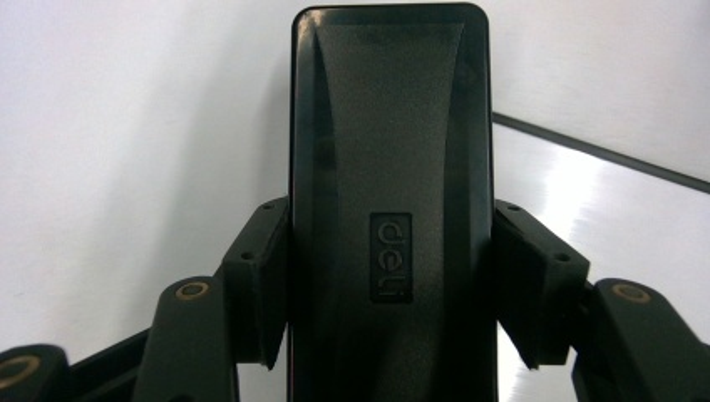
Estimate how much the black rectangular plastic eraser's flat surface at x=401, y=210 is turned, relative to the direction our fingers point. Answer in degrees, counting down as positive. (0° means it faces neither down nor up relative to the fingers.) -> -21
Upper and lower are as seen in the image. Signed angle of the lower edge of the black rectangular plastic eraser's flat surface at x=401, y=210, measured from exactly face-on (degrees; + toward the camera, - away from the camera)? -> 2
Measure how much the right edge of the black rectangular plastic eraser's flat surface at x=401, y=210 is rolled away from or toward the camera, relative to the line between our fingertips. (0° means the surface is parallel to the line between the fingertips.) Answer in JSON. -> {"direction": "toward", "degrees": 1}
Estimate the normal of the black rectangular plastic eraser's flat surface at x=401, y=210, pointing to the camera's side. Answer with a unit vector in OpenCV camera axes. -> (-0.02, -0.06, -1.00)
